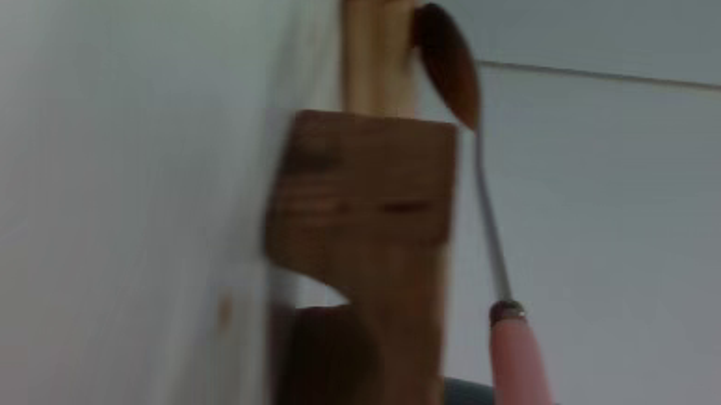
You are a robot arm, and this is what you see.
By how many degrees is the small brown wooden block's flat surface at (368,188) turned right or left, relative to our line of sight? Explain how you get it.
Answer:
Normal (right, down, forward): x=-0.02, y=-0.72, z=-0.69
Result: 2° left
